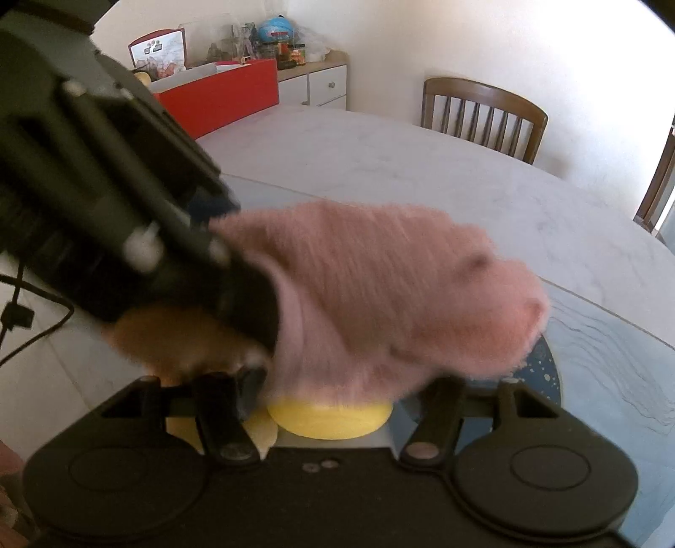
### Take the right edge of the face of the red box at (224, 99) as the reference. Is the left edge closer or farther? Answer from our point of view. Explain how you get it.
Normal (right, down, forward): [0.84, 0.40, -0.35]
Result: Closer.

